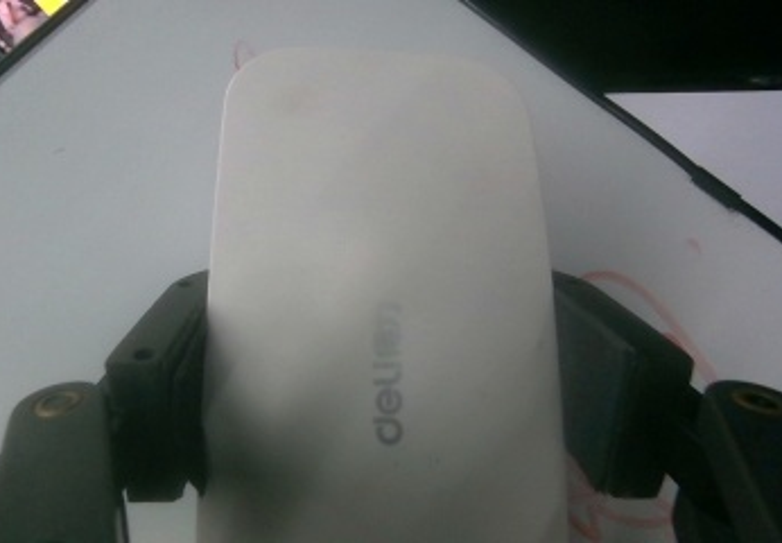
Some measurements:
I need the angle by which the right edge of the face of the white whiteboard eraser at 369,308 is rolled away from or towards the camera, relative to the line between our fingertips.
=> away by 2 degrees
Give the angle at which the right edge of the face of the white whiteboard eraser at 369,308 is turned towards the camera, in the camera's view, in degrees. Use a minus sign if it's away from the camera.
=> -6
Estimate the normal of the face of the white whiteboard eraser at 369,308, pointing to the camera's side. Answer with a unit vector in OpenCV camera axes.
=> [0.15, -0.19, -0.97]
